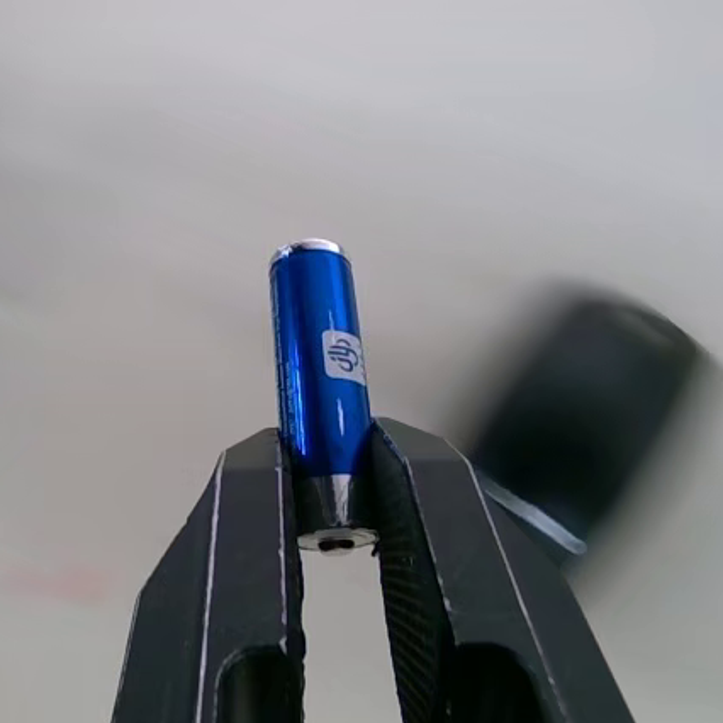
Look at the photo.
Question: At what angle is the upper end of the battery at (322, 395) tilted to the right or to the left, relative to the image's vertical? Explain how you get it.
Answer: Ends: upper (308, 239); lower (335, 551)
Result: 5° to the left

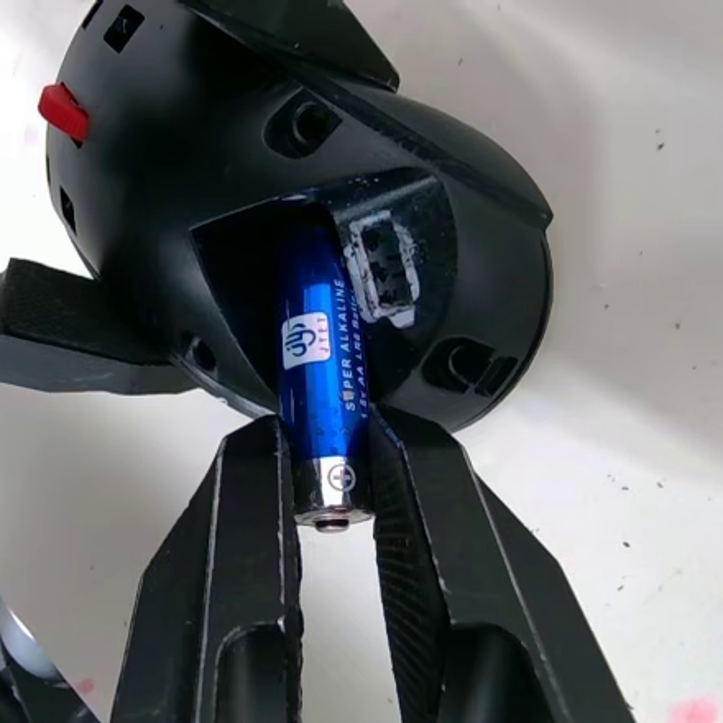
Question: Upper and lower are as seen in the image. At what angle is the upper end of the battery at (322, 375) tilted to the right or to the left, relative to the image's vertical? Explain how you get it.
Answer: Ends: upper (310, 219); lower (334, 530)
Result: 4° to the left

